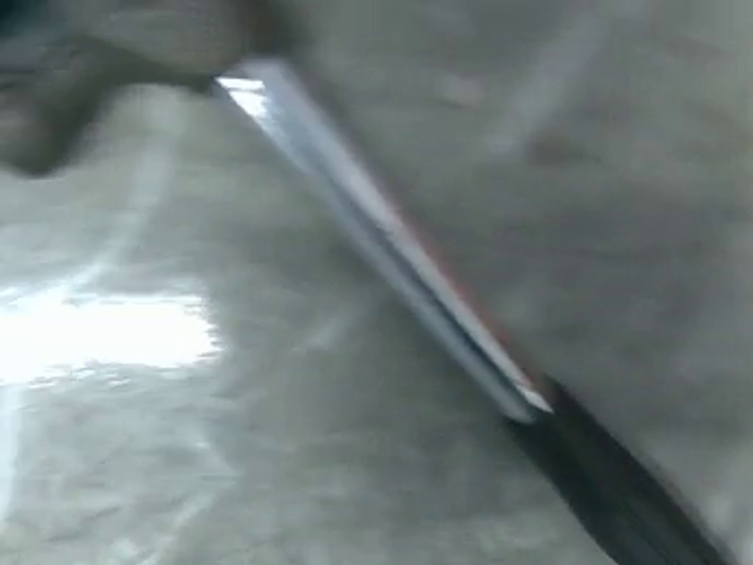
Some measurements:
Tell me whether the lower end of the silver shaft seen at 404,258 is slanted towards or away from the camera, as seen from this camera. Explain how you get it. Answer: Ends: lower 534,423; upper 245,59
Axis, upper to lower (right, down, forward): x=0.60, y=0.75, z=0.29
Result: away
